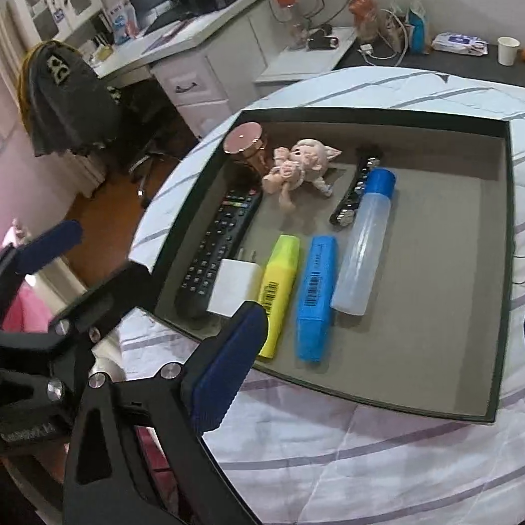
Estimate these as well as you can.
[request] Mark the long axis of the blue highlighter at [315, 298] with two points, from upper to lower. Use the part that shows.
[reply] [325, 235] and [307, 361]
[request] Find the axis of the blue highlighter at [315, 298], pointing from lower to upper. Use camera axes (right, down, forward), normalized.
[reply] (0.24, -0.90, 0.37)
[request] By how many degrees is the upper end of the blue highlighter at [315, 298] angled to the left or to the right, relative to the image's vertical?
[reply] 8 deg right
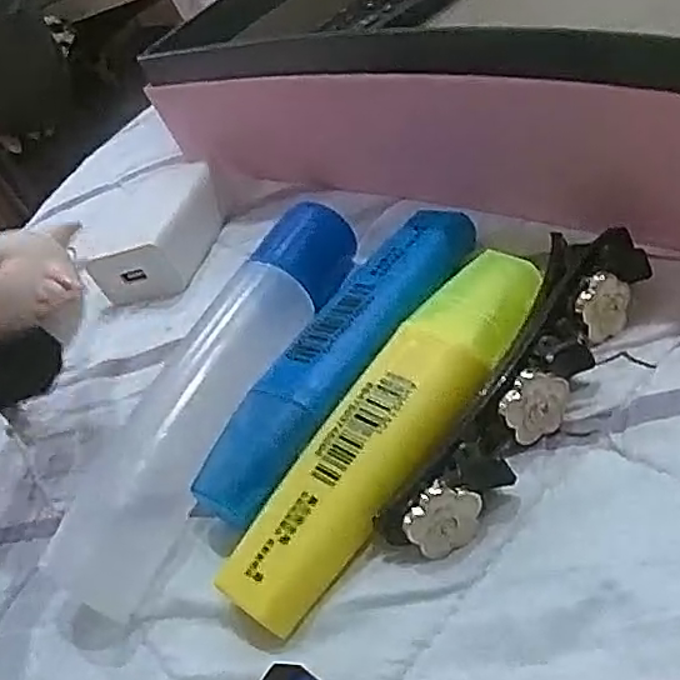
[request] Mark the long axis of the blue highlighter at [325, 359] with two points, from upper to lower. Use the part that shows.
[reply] [458, 208] and [202, 517]
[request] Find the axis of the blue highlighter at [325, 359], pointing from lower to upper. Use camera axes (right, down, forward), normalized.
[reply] (0.59, -0.70, 0.41)
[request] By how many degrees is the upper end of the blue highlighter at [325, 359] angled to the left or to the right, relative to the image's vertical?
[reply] 40 deg right
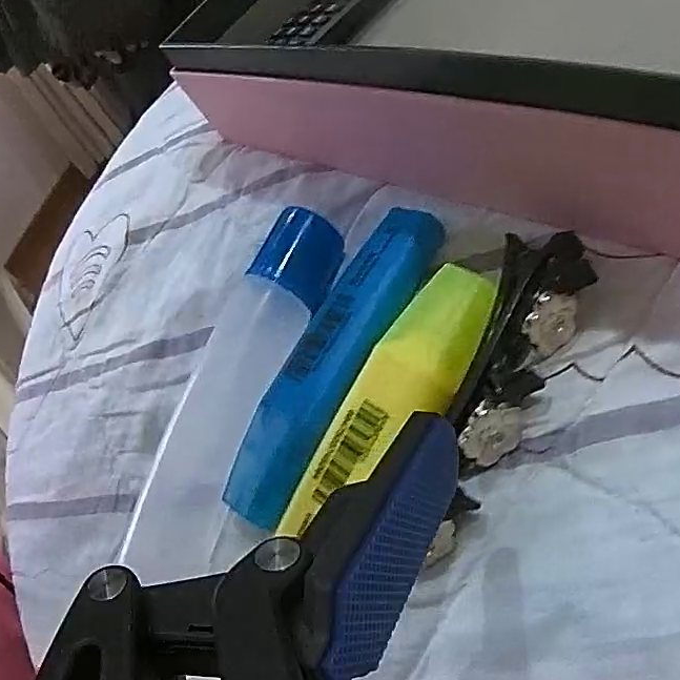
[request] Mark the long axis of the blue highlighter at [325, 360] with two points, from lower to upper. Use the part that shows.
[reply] [239, 516] and [423, 209]
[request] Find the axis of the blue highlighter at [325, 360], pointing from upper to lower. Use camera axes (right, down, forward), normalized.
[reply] (-0.53, 0.82, -0.19)
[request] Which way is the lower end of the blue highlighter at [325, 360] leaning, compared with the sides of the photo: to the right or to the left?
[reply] left
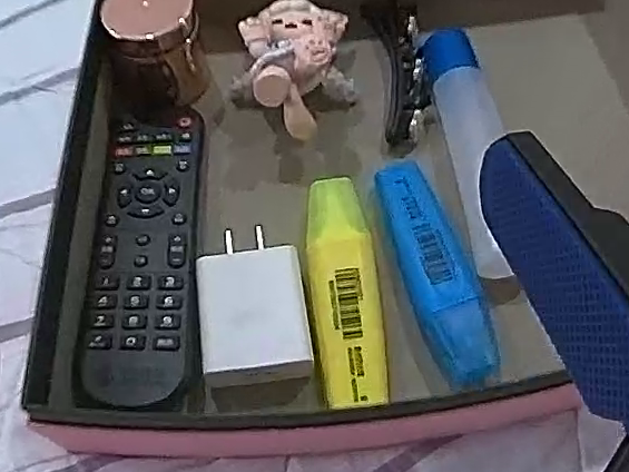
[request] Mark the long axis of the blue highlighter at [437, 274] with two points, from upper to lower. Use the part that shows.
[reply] [392, 163] and [479, 384]
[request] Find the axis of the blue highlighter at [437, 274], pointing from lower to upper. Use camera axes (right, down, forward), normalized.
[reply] (-0.25, -0.85, 0.47)
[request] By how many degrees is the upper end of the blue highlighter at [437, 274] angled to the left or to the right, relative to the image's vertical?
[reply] 21 deg left
